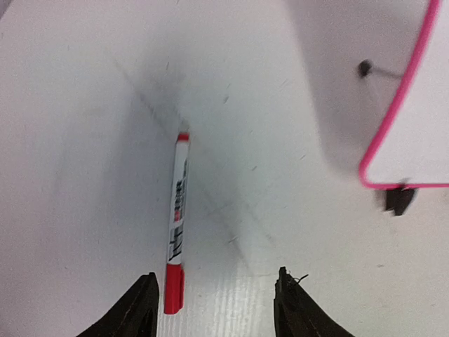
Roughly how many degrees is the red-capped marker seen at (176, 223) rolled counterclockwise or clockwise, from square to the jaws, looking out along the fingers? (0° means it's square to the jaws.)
CW by 4 degrees
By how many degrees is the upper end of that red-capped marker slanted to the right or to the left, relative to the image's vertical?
Right by 3 degrees
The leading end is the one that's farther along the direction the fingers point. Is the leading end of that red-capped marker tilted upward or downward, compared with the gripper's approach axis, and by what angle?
Up by 52 degrees
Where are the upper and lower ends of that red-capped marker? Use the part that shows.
(183, 132) and (173, 315)
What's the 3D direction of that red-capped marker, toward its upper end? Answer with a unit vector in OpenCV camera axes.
x=0.05, y=-0.98, z=0.20
